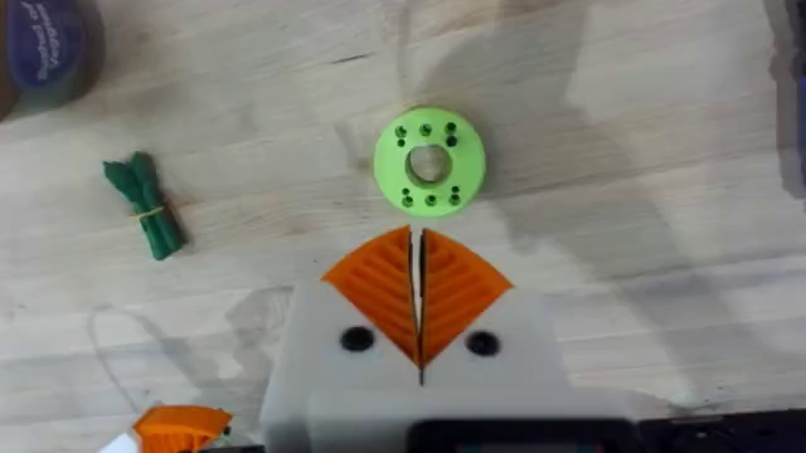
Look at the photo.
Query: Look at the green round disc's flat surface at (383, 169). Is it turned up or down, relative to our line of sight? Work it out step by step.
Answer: Normal (right, down, forward): x=-0.15, y=0.36, z=-0.92
Result: down
